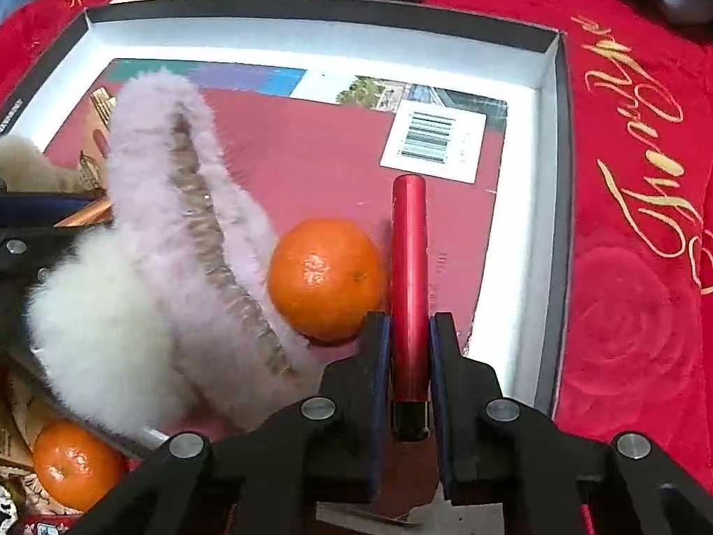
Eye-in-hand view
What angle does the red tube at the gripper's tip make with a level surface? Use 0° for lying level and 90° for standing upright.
4 deg.
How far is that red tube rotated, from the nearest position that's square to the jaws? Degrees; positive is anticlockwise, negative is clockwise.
-1
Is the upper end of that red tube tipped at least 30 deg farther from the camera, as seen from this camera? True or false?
False.
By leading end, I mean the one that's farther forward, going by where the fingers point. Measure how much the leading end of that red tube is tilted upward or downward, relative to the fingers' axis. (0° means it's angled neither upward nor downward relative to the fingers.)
48 deg up.
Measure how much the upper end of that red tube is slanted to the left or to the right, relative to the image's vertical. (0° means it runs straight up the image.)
0 deg.
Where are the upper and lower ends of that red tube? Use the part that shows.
(x=409, y=174) and (x=409, y=439)
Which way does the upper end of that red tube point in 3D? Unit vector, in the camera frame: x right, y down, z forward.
x=0.05, y=-0.95, z=0.32
